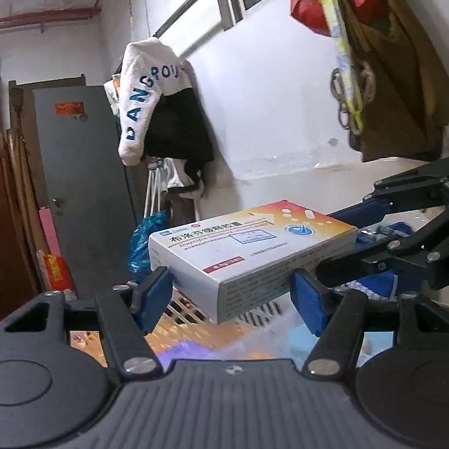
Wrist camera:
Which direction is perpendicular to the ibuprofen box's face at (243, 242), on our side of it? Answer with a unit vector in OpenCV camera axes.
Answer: [0.06, -0.90, -0.44]
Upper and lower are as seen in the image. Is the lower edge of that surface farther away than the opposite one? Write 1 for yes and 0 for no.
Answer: 0
